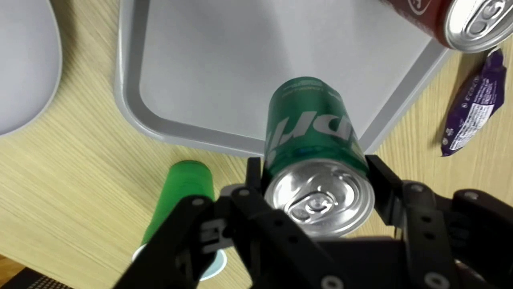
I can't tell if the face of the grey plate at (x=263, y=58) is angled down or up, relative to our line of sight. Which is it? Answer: Down
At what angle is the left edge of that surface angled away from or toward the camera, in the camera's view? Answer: Toward the camera by 7 deg
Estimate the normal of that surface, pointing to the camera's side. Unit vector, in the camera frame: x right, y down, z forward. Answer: (0.09, 0.64, -0.76)
